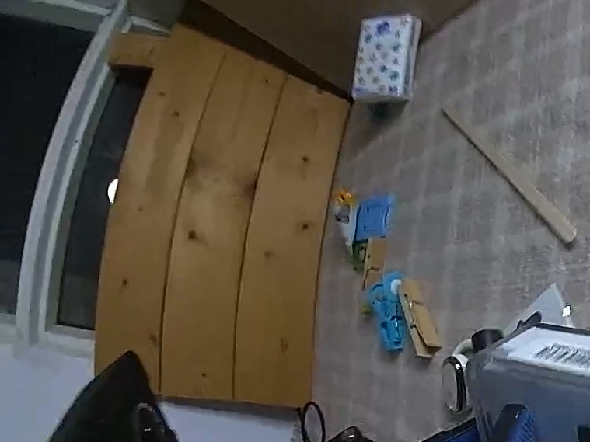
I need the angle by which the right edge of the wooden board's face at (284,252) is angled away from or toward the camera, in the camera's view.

1 degree away from the camera

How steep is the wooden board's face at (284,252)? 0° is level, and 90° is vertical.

78 degrees

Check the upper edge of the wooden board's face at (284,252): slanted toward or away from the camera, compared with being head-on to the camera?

away from the camera

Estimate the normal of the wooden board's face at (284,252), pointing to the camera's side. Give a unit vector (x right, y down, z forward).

[0.05, -0.21, -0.98]

